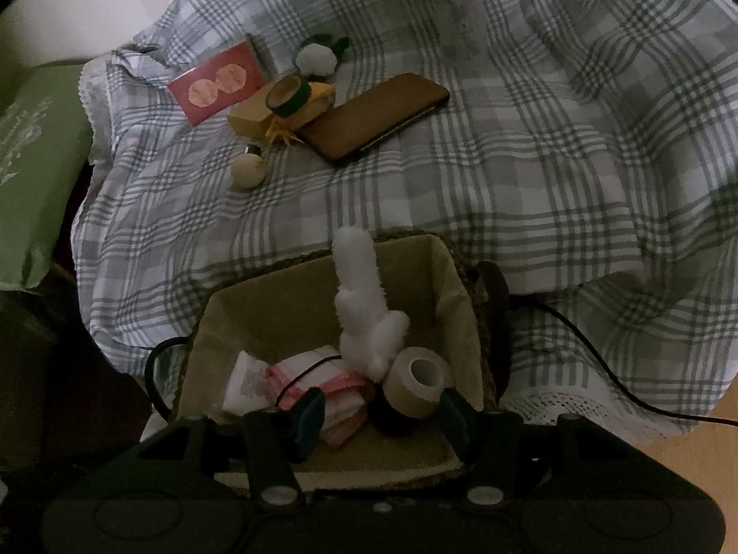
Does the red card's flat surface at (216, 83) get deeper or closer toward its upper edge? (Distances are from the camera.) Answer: Closer
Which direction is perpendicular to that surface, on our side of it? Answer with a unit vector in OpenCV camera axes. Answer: (0.23, 0.76, -0.60)
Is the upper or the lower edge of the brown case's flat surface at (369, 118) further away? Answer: Upper
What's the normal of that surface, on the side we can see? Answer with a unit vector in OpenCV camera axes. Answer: (-0.23, -0.43, -0.87)
